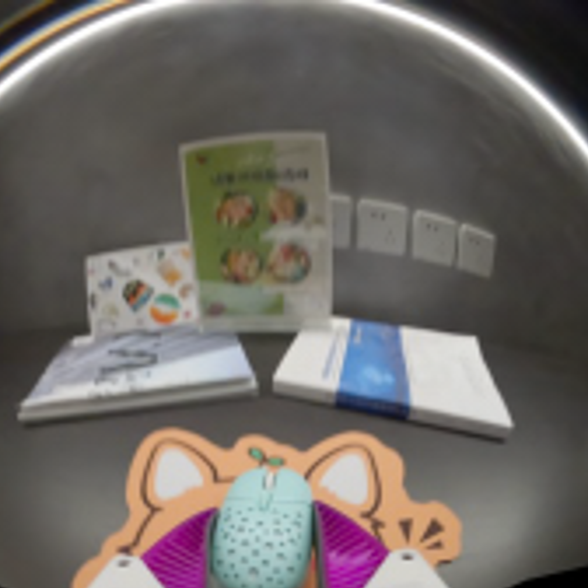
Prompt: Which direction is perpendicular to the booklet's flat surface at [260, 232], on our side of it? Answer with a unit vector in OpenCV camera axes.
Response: x=0.00, y=0.25, z=-0.97

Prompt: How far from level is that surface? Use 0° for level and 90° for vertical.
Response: 90 deg

